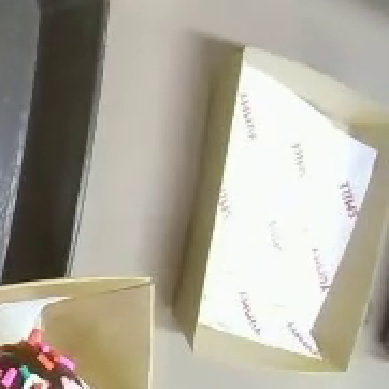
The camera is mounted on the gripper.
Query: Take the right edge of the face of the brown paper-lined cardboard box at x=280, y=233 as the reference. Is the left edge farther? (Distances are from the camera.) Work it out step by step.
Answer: Normal (right, down, forward): [0.62, 0.15, -0.77]
Result: No
